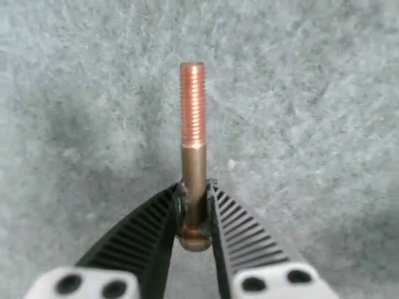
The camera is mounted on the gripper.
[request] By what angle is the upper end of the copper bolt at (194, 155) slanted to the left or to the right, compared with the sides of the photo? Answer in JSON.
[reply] {"direction": "none", "degrees": 0}
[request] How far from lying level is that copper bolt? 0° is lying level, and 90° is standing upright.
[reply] 4 degrees
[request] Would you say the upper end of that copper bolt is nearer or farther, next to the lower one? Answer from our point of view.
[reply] nearer
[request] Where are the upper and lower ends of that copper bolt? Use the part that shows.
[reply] (193, 62) and (194, 250)
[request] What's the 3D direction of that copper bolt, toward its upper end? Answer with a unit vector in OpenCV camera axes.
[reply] [0.00, -0.95, -0.30]
